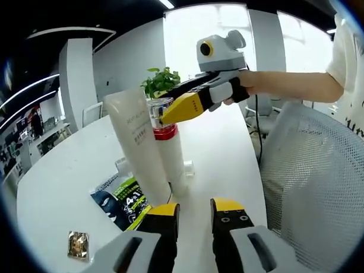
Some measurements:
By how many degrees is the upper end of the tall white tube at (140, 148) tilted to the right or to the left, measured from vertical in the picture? To the left by 19 deg.
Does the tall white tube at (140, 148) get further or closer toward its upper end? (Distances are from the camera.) Closer.
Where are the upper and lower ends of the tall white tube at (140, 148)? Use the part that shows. (124, 89) and (164, 203)
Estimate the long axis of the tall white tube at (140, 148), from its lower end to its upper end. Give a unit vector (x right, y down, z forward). [-0.17, -0.90, -0.40]
